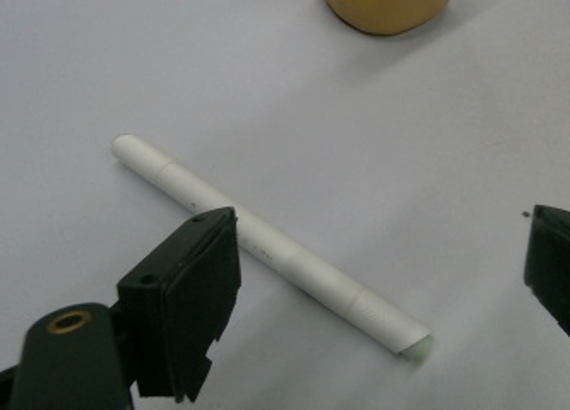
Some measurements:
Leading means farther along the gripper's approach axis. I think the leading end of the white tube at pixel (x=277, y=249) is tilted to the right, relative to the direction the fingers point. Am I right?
nope
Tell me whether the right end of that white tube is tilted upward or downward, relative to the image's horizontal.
downward
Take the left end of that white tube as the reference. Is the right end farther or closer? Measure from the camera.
closer
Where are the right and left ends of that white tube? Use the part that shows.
(x=426, y=352) and (x=116, y=137)
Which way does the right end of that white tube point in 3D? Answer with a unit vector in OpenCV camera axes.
[0.78, 0.52, -0.36]
